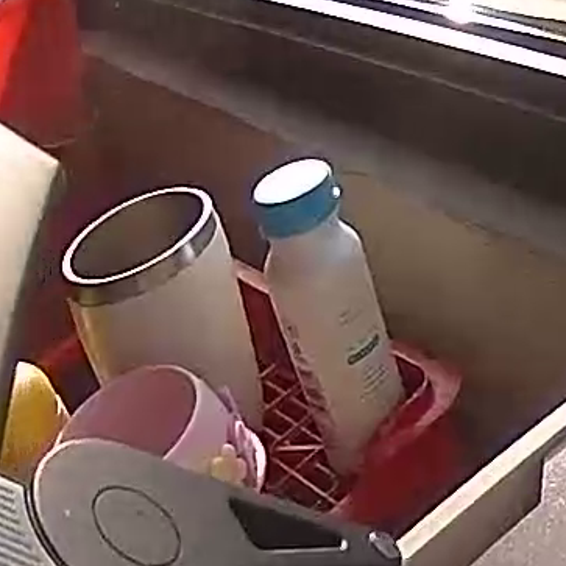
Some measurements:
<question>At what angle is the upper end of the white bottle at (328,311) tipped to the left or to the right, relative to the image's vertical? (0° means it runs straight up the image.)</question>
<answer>18 deg left.</answer>
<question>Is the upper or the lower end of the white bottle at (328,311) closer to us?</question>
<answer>Upper.</answer>
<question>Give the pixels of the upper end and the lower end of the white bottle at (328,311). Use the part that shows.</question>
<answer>(284,164) and (380,456)</answer>
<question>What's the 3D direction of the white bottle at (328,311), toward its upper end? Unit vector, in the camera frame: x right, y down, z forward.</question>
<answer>[-0.34, -0.88, -0.32]</answer>
